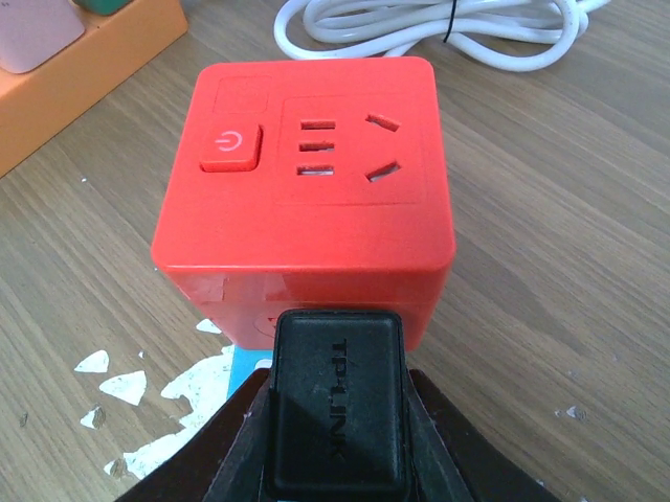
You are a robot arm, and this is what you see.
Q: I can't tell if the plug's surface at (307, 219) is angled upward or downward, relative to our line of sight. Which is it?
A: Up.
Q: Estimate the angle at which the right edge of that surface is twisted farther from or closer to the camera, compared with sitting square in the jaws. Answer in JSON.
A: {"direction": "farther", "degrees": 1}
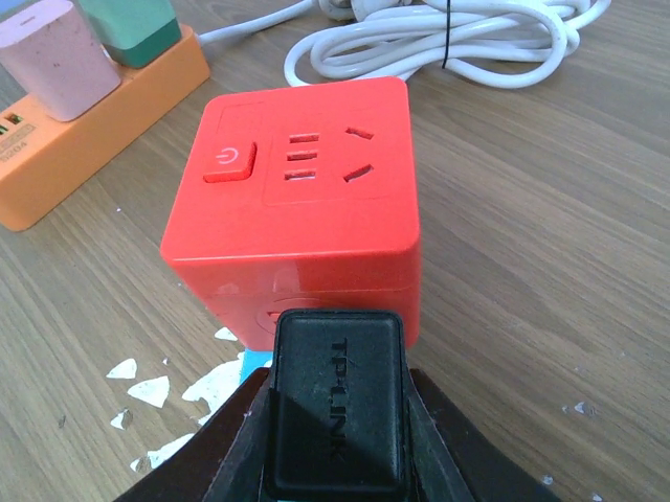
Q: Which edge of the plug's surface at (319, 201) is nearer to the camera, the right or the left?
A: Right.
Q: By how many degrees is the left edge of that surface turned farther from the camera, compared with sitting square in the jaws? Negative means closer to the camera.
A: 5
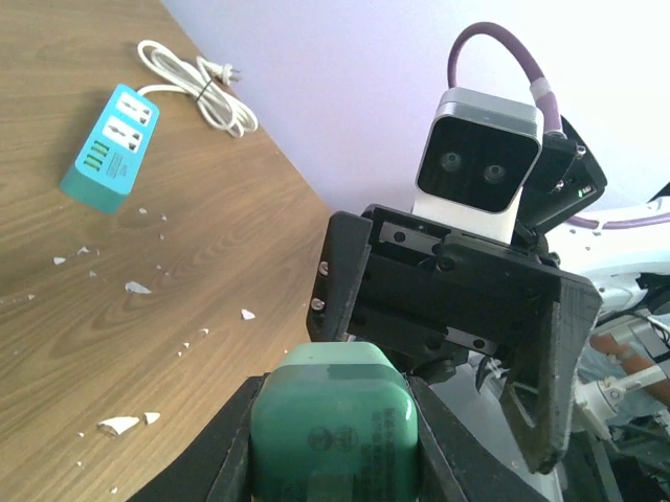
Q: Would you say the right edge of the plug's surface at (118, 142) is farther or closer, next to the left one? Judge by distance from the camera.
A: Farther.
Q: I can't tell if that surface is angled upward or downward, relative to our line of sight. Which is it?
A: Up.
